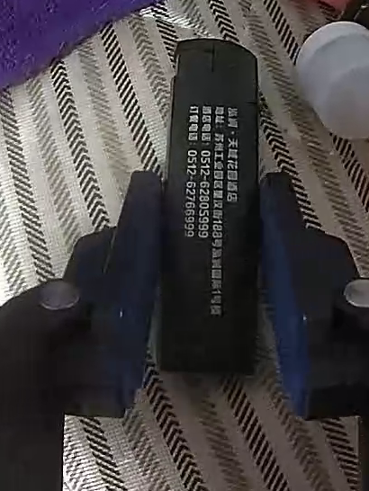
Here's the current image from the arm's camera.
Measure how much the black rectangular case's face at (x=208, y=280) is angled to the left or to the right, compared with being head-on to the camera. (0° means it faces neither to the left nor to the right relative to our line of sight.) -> 5° to the right
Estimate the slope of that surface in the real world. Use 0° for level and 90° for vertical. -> 9°
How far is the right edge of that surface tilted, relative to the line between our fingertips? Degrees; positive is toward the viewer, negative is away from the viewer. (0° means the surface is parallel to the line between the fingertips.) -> -4
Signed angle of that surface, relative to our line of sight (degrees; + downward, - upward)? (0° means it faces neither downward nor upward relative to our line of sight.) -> 0
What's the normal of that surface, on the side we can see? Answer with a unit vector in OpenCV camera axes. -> (0.04, -0.07, -1.00)
